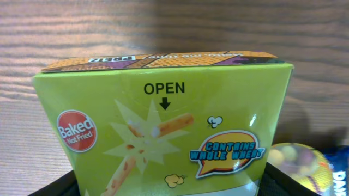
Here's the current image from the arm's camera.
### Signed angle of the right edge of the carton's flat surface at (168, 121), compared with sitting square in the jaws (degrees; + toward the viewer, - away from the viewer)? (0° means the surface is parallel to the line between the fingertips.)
-3

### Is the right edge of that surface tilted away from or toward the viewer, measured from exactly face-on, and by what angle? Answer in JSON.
{"direction": "away", "degrees": 1}

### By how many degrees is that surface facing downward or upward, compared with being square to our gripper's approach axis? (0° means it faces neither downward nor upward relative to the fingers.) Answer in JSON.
{"direction": "up", "degrees": 6}

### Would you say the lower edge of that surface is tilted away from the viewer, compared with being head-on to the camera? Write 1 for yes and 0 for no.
1

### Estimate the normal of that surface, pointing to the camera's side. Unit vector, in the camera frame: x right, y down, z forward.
x=0.05, y=0.35, z=-0.94

